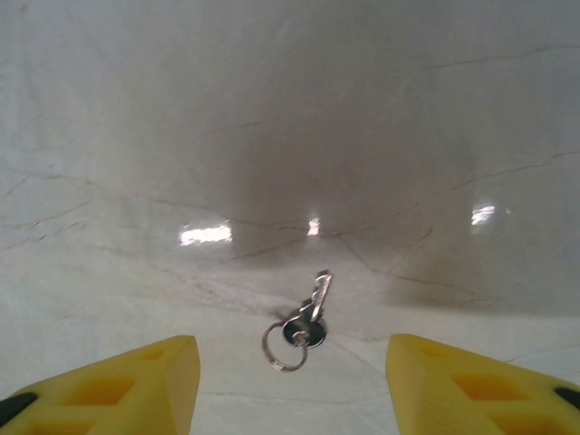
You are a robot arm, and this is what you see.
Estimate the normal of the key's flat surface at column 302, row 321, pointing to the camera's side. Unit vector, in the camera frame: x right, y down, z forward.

[-0.21, 0.42, -0.88]

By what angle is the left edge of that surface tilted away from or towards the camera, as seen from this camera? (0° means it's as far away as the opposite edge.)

14 degrees away

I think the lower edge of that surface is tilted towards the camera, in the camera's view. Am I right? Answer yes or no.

no

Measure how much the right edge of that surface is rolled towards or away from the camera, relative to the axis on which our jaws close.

12 degrees towards

